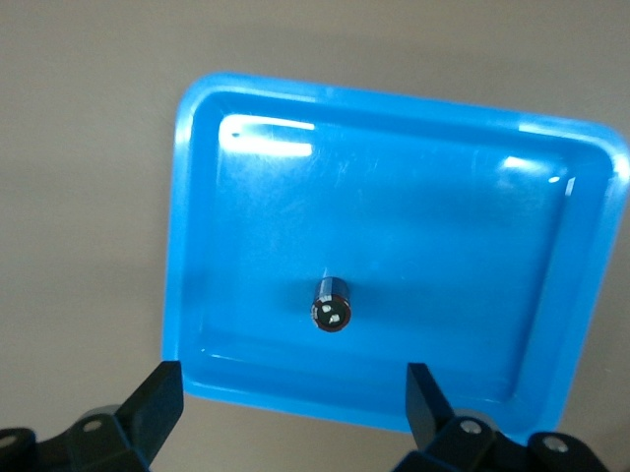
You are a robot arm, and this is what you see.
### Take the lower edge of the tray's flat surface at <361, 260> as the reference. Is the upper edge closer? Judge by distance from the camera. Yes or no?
Yes

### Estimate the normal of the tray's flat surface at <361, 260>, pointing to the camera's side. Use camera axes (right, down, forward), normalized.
(-0.07, 0.18, -0.98)

